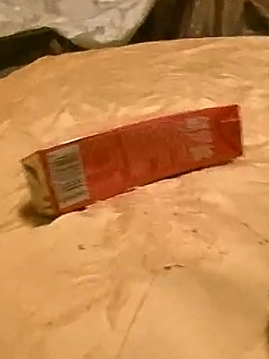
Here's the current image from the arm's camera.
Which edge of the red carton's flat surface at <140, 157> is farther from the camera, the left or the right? right
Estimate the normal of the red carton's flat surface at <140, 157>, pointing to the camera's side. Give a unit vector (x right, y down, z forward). (0.38, -0.01, -0.93)
